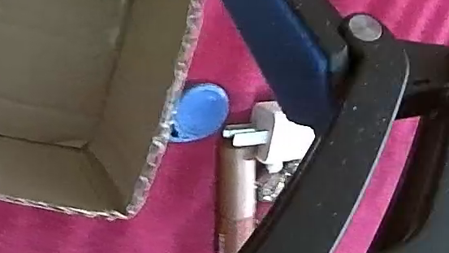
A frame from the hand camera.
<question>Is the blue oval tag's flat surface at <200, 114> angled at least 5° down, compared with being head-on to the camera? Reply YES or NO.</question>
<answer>YES</answer>
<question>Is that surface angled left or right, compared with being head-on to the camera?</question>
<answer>right</answer>
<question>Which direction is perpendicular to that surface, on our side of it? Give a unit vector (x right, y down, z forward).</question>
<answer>[0.44, 0.34, -0.83]</answer>
